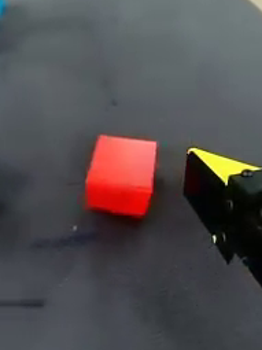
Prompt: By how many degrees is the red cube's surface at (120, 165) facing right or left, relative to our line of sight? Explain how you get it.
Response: Normal (right, down, forward): x=0.07, y=-0.47, z=-0.88
Result: Right by 2°

